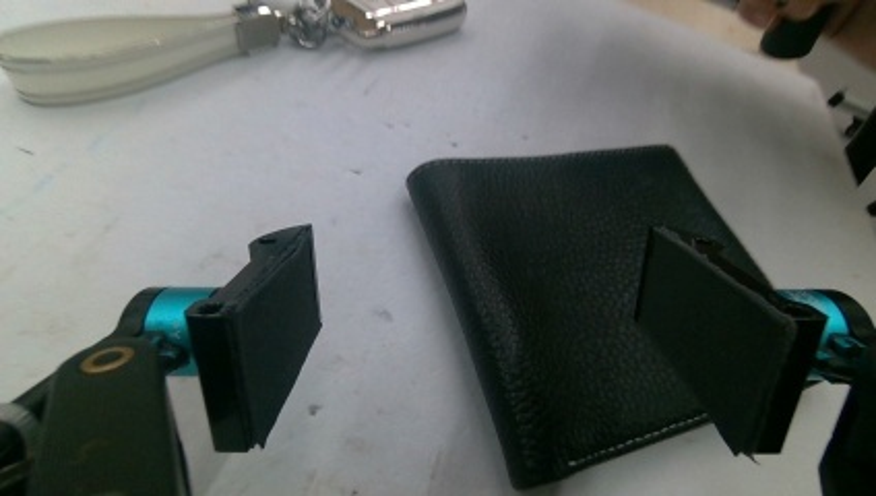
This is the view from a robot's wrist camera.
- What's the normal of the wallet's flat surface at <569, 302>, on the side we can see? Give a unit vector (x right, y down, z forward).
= (0.22, -0.54, -0.81)
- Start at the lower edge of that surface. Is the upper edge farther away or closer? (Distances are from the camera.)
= Farther away
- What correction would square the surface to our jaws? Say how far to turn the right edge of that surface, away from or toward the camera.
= Turn it 13 degrees toward the camera
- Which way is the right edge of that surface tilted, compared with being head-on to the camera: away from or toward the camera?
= Away
